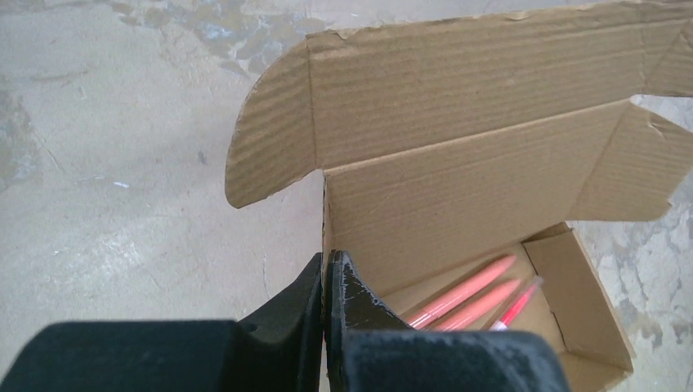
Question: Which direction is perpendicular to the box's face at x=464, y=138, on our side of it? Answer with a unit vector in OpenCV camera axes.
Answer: (0.36, 0.61, -0.71)

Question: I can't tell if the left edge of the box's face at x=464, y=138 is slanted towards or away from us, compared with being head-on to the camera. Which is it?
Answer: Towards.

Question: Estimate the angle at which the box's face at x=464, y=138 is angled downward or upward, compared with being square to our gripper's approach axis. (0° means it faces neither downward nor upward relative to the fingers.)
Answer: Up by 7°.

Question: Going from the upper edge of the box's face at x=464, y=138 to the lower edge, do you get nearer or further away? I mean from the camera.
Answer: Further away.

